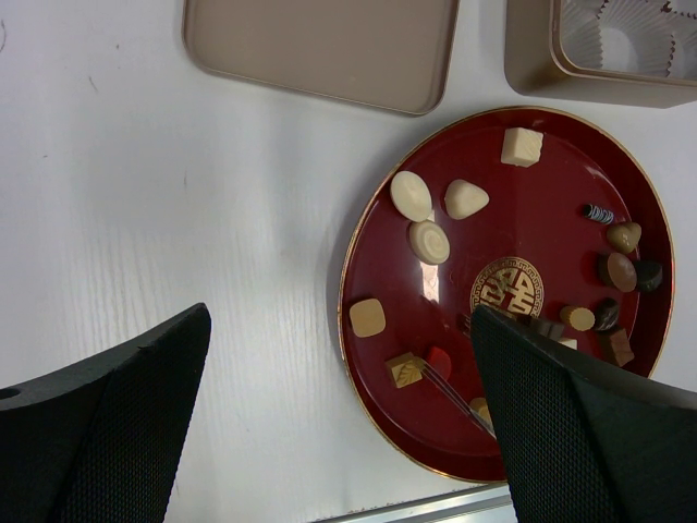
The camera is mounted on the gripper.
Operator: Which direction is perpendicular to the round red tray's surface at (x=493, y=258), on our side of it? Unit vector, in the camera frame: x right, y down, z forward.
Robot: [0.24, 0.11, -0.96]
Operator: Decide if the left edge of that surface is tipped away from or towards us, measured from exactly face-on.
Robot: towards
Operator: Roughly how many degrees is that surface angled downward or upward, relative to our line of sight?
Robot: down by 7°
